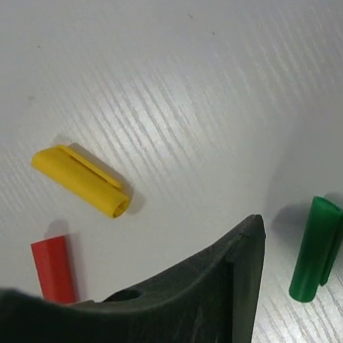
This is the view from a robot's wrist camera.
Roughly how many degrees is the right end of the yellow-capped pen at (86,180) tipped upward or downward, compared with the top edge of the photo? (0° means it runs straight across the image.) down by 36°
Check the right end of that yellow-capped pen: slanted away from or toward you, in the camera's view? toward
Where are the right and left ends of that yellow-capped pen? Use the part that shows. (126,209) and (41,148)
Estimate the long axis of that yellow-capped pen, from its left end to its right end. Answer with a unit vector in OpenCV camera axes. (0.75, 0.57, -0.32)
